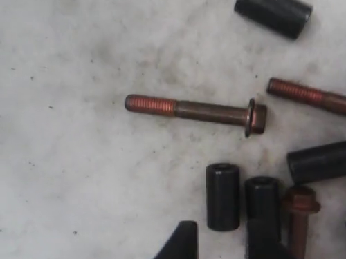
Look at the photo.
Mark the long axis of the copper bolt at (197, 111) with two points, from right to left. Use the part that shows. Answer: (265, 121) and (125, 101)
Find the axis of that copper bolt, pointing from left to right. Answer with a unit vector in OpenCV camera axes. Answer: x=0.96, y=0.14, z=-0.26
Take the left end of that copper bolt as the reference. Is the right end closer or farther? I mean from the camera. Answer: Closer.
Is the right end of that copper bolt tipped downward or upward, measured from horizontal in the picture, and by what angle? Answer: Down by 8 deg.
